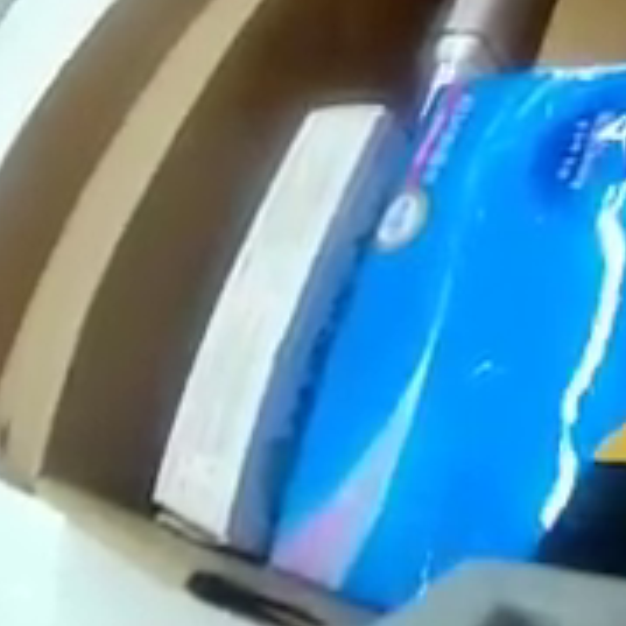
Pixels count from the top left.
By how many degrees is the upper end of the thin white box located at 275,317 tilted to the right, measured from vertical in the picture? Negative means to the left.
20
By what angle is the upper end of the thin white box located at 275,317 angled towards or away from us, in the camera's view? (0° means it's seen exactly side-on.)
away by 16 deg
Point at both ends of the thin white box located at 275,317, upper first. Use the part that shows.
368,100 and 210,541
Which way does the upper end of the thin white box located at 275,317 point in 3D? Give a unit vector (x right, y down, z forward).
x=0.37, y=-0.89, z=0.28
